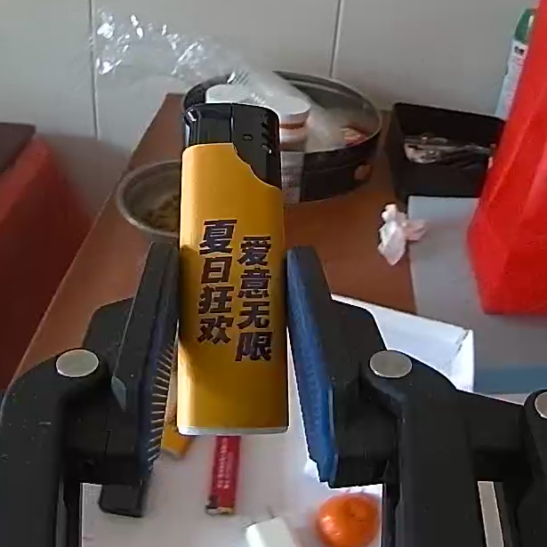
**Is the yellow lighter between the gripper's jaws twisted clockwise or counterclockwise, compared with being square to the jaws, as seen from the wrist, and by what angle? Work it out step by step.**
Ends: upper (228, 91); lower (235, 437)
Axis, lower to upper (right, down, forward): [-0.04, -0.98, 0.20]
Fingers: [-0.08, -0.50, 0.86]
Result: Counterclockwise by 1°

